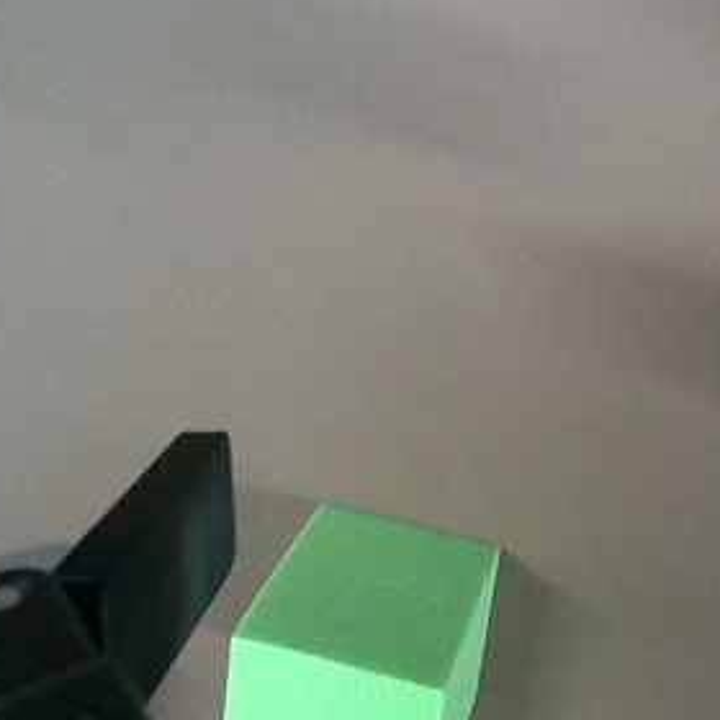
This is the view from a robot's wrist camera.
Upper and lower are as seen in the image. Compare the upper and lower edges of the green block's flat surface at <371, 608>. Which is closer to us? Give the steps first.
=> Normal (right, down, forward): [0.06, -0.86, -0.51]
Result: lower
